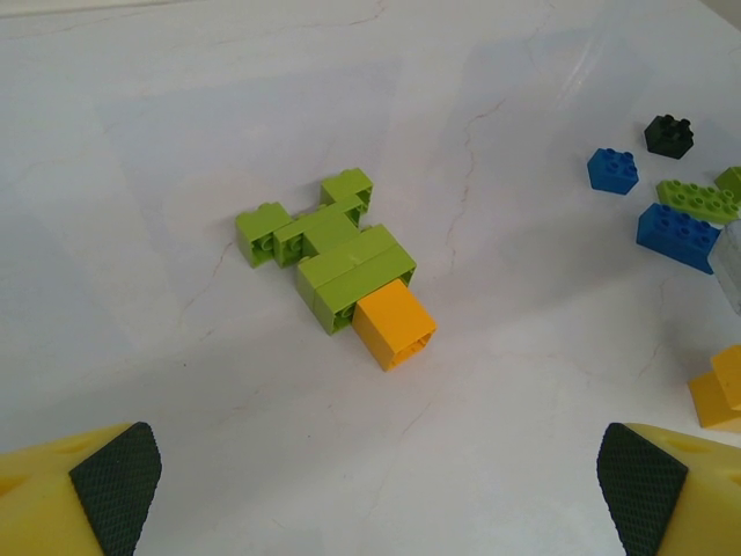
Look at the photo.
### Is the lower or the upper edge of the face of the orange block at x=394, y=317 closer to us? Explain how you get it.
Normal (right, down, forward): x=0.13, y=-0.50, z=-0.85
Result: lower

